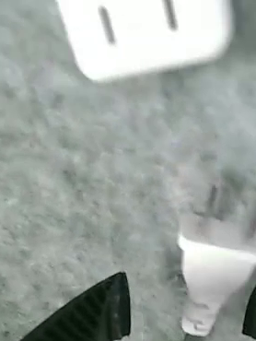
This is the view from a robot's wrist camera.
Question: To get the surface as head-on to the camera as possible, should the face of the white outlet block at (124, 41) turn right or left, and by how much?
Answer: Turn it right by 13°.

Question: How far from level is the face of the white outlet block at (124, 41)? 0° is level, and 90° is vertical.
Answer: 6°.

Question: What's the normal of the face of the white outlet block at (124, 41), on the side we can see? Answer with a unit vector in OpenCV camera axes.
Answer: (-0.22, 0.38, -0.90)

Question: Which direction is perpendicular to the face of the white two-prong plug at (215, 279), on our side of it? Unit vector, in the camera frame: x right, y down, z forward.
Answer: (-0.29, 0.53, -0.80)

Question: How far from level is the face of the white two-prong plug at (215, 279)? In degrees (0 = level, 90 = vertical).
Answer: 6°.

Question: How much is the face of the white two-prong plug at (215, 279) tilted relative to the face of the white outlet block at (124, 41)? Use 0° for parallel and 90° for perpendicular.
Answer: 11°.

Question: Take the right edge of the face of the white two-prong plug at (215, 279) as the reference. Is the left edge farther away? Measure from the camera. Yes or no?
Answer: Yes.

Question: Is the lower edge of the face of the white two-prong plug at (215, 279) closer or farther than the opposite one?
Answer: Farther.

